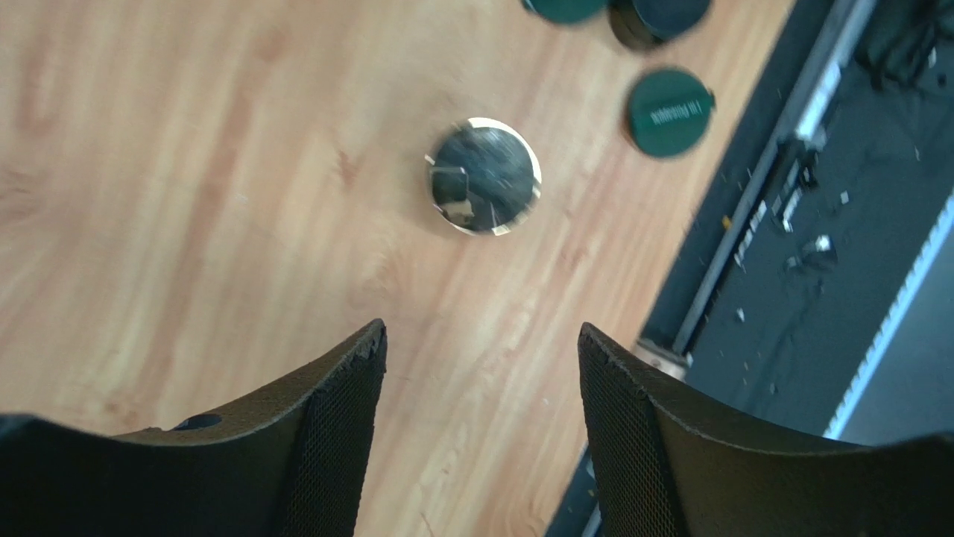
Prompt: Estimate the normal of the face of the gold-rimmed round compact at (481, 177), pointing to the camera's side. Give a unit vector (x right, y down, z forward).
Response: [0.09, 0.14, -0.99]

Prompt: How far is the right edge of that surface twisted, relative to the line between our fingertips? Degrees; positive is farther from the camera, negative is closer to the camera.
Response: 6

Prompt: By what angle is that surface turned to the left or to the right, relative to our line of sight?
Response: To the right by 6°.

